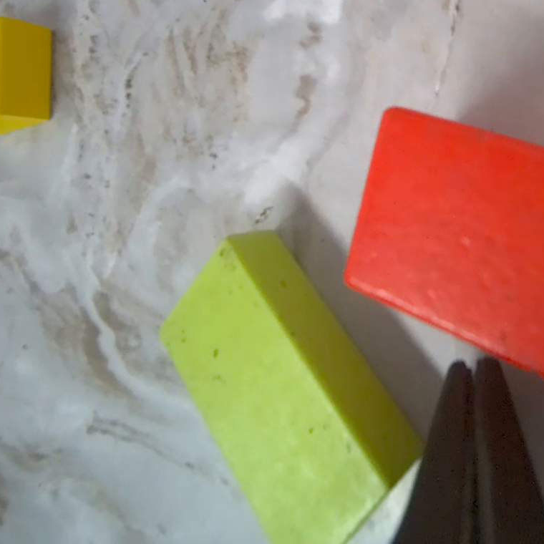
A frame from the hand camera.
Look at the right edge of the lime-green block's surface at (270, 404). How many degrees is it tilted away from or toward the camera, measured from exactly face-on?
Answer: Toward by 43°.
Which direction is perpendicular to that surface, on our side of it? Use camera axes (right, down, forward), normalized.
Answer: x=-0.67, y=0.12, z=-0.74
